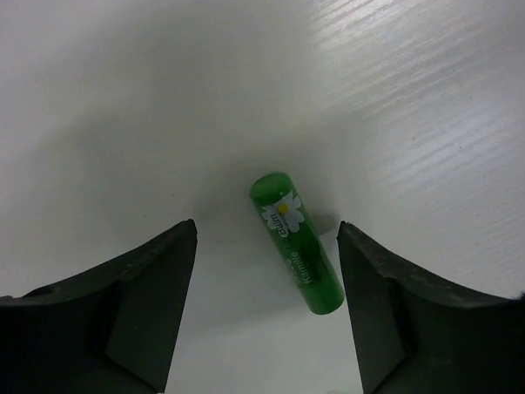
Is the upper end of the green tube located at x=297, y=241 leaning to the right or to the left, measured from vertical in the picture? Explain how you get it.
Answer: Ends: upper x=265, y=175; lower x=330, y=312
Result: left
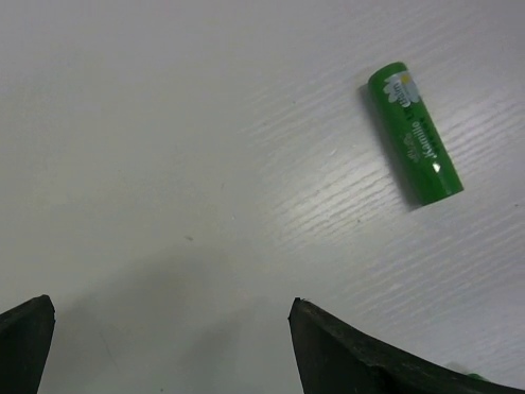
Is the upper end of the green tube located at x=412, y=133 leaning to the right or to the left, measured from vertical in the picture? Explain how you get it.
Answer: Ends: upper x=382, y=68; lower x=442, y=198
Result: left
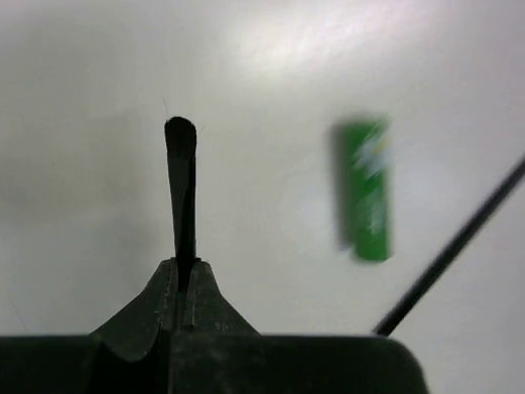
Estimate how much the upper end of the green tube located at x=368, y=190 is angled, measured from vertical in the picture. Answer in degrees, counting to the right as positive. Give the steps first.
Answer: Ends: upper x=364, y=119; lower x=371, y=260
Result: -3
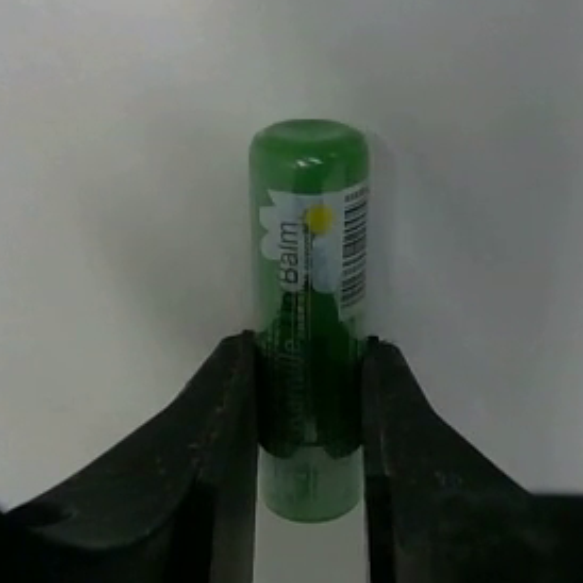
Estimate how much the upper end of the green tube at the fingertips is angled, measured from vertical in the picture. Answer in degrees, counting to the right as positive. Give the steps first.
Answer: Ends: upper x=307, y=120; lower x=309, y=520
Result: 0
